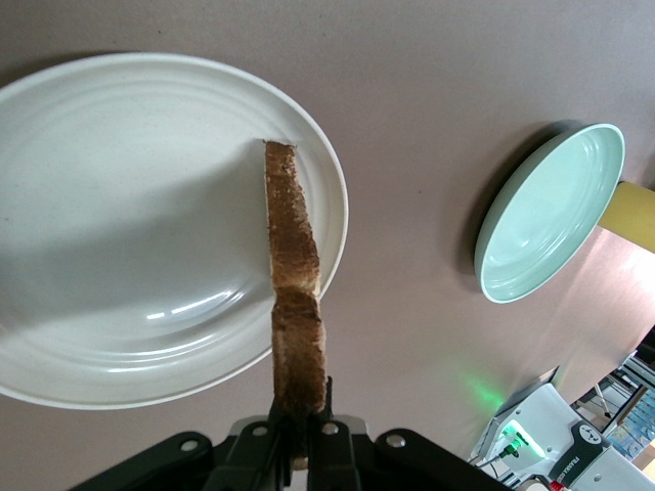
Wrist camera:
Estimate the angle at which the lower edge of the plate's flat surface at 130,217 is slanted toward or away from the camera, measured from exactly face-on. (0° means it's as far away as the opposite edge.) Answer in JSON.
{"direction": "away", "degrees": 24}

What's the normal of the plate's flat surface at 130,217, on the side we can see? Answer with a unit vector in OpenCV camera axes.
[0.51, 0.46, -0.73]

